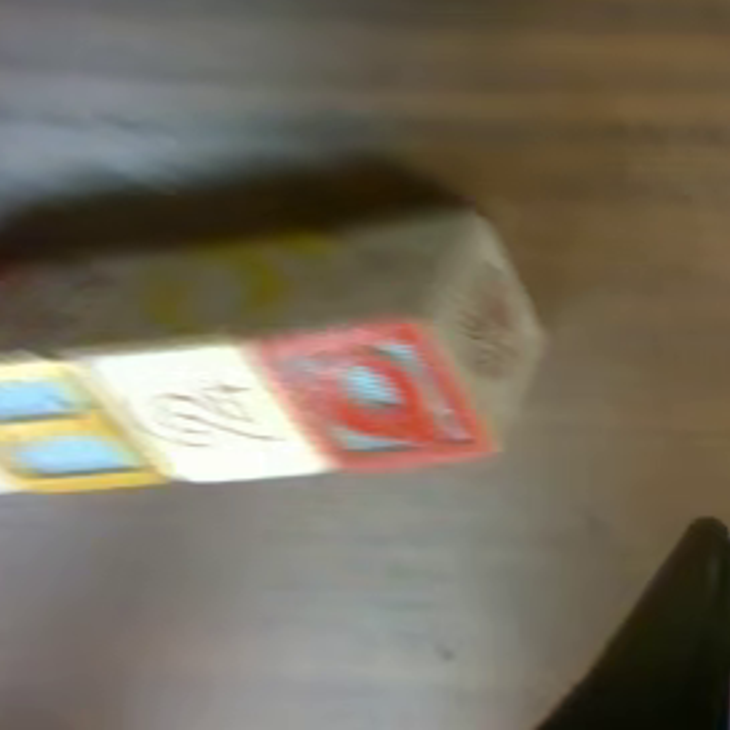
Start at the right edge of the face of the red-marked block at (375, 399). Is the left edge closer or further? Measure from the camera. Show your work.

Normal (right, down, forward): x=-0.39, y=0.64, z=-0.66
Result: further

